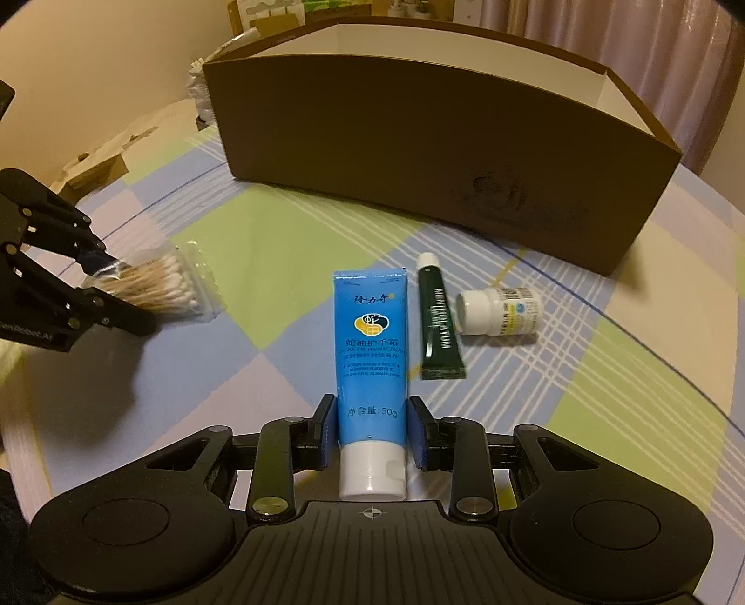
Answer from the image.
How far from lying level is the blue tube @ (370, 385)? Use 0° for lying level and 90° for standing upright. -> 3°.
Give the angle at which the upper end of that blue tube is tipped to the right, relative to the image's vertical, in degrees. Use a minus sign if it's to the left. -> -1
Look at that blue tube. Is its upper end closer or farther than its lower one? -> Farther.
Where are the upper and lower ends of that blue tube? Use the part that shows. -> (369, 269) and (372, 500)
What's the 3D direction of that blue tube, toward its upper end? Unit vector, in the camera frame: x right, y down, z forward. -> (-0.01, -0.82, 0.58)
